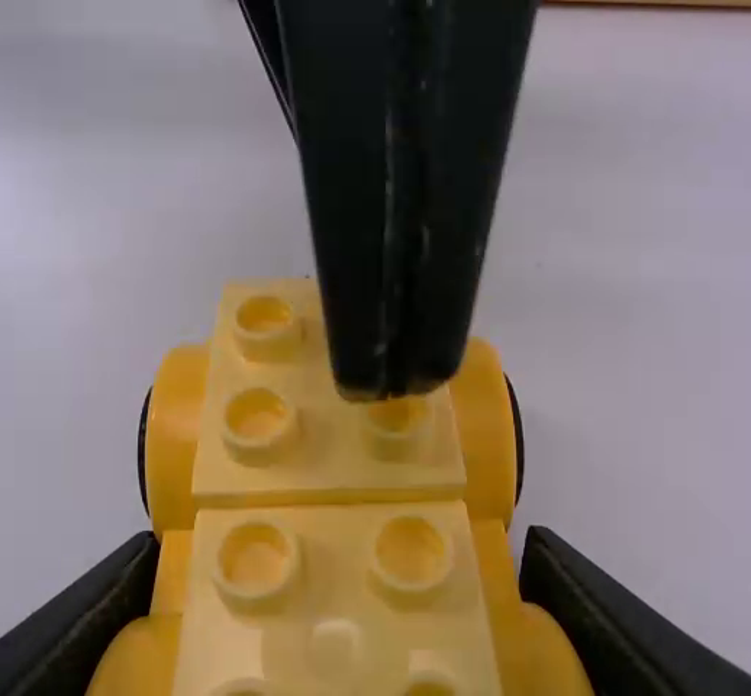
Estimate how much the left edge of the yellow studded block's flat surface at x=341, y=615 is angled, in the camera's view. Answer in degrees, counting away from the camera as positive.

5

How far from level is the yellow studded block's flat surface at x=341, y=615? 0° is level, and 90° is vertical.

5 deg

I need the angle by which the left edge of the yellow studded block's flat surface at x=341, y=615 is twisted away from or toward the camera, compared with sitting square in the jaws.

Away from the camera by 4 deg

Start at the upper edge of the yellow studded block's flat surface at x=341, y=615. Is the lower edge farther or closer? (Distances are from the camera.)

Closer

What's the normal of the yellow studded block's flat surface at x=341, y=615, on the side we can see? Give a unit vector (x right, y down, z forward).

[-0.04, -0.67, -0.74]

